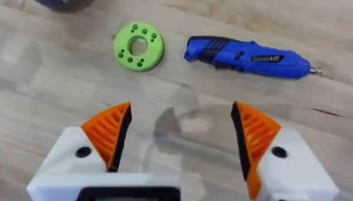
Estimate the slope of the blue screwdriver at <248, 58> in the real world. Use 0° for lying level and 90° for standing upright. 1 degree
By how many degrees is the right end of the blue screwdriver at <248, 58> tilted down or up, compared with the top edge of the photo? down by 12 degrees
